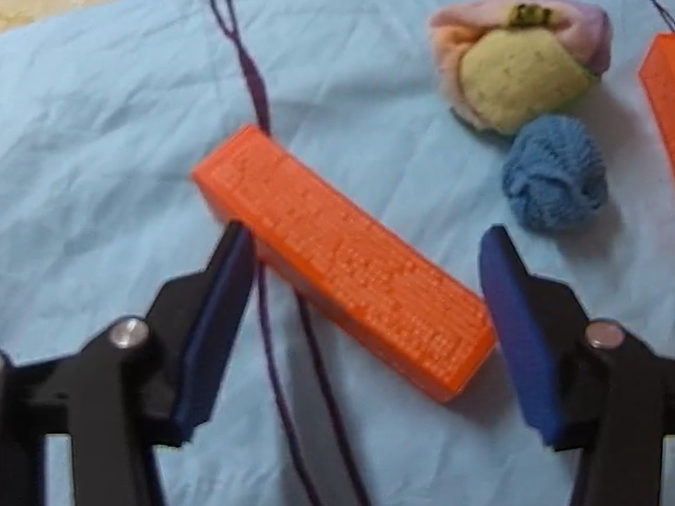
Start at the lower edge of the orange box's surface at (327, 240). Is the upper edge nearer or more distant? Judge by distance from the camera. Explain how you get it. Normal (right, down, forward): [-0.05, -0.36, -0.93]
Result: more distant
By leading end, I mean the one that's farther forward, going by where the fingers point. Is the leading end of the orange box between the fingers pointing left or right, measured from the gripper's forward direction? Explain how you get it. Ends: left (221, 140); right (477, 372)
Axis, right to left (right, down, forward): [-0.70, -0.65, 0.28]
Fingers: [0.04, -0.51, 0.86]
Result: left
